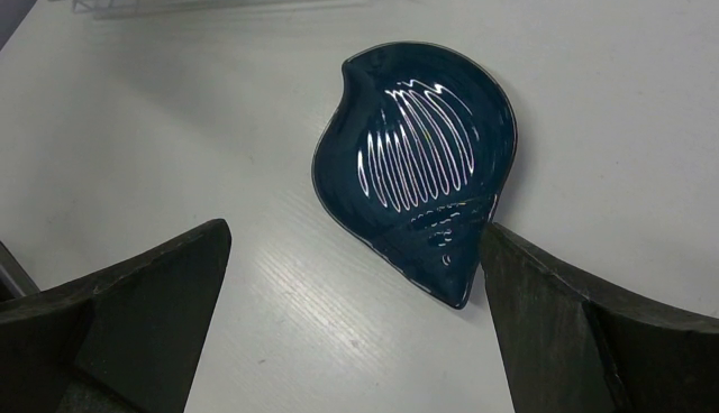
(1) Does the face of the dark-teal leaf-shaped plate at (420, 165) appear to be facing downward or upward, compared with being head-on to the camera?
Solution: upward
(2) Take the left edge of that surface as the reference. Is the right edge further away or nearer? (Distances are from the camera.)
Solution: nearer
